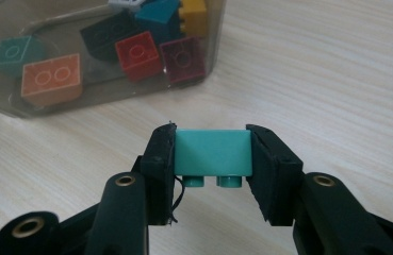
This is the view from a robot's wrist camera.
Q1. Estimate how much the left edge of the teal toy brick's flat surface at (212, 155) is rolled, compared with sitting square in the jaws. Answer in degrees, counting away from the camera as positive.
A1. 0

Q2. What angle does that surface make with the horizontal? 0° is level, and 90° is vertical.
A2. 12 degrees

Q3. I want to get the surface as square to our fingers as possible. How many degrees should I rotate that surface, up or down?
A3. Turn it down by 30 degrees

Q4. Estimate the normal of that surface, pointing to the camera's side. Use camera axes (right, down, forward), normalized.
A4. x=0.02, y=-0.21, z=-0.98

